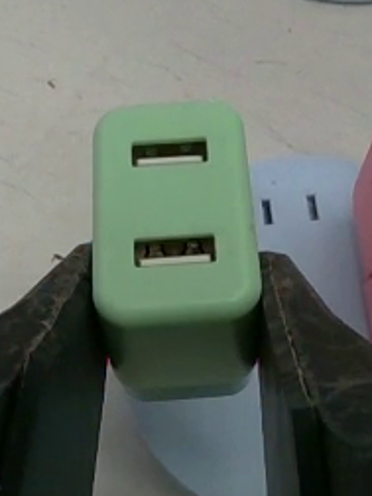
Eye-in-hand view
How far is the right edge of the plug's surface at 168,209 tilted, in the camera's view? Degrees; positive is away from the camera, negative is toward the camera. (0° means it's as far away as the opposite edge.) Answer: -4
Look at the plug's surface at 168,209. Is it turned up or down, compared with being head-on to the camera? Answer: Up.
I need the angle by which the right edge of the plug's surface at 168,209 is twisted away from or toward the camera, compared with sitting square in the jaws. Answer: 0°.
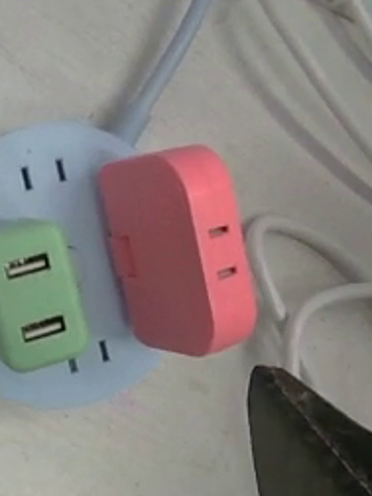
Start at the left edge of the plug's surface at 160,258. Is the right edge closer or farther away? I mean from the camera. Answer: Closer.
